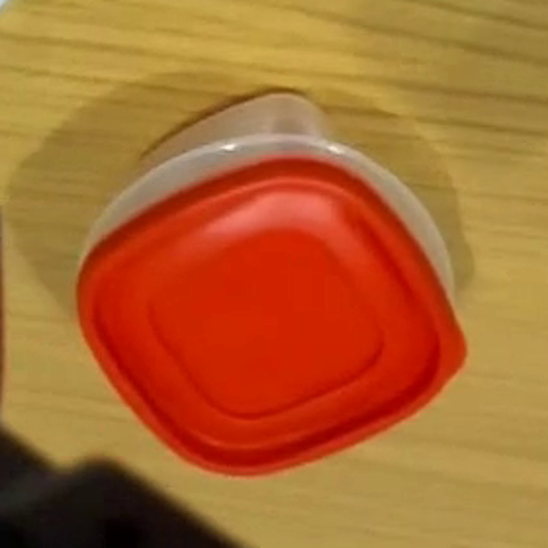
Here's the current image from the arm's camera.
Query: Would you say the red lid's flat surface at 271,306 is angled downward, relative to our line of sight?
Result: yes
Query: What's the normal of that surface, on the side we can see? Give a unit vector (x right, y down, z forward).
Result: [0.03, 0.60, -0.80]
